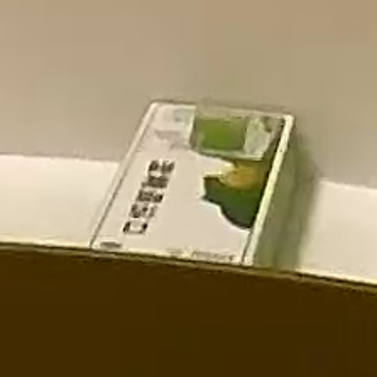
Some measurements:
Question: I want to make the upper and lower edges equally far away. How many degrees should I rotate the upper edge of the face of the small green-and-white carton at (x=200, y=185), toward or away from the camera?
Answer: turn it 59 degrees toward the camera

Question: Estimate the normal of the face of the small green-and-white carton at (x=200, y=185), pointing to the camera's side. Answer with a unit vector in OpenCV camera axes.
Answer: (-0.03, -0.86, -0.51)

